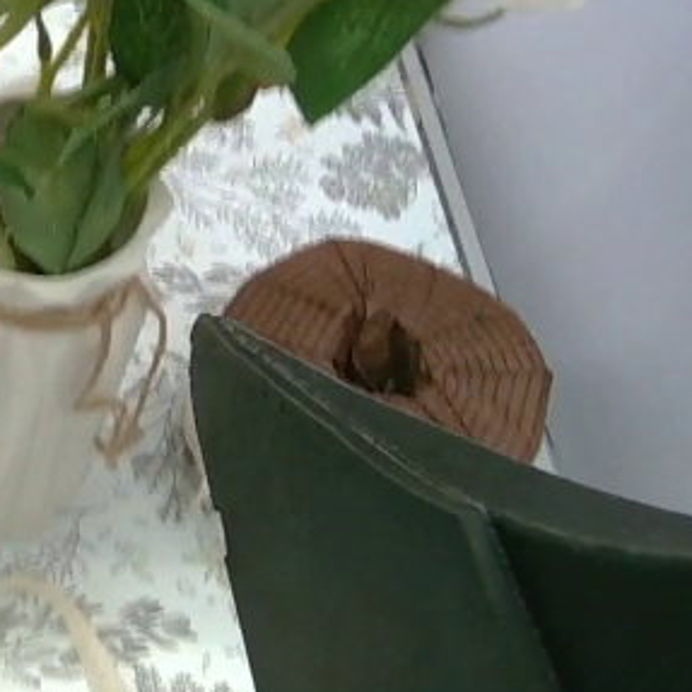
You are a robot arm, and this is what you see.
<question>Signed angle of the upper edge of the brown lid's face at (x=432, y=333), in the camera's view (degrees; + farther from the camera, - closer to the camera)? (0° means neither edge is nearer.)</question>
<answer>26</answer>
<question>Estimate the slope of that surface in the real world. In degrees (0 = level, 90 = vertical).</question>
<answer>4 deg.</answer>
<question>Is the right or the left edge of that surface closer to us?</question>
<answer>The left edge.</answer>
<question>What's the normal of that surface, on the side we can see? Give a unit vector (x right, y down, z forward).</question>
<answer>x=0.28, y=-0.40, z=-0.87</answer>
